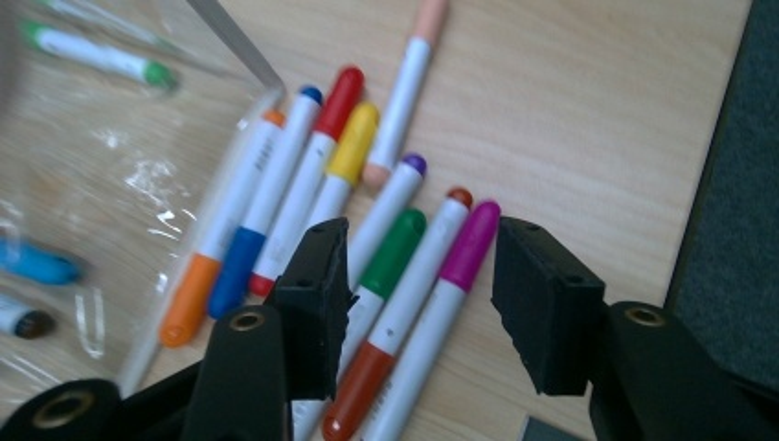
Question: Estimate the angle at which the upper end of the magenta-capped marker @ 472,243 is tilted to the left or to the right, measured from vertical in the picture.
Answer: 27° to the right

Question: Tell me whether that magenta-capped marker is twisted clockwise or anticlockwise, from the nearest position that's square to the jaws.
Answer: Clockwise

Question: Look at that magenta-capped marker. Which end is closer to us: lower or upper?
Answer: The lower end

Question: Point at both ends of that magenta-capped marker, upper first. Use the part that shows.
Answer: 494,201 and 451,285

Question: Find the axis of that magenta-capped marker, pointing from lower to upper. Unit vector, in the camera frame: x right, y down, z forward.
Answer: x=0.48, y=-0.84, z=0.23

